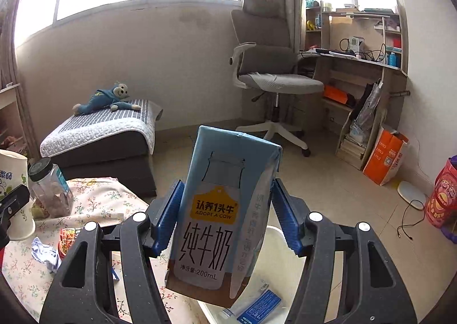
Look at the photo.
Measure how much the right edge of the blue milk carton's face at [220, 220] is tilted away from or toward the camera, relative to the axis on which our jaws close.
Away by 2 deg.

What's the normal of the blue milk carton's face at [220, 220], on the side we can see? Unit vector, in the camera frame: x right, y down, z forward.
(0.03, -0.06, -1.00)

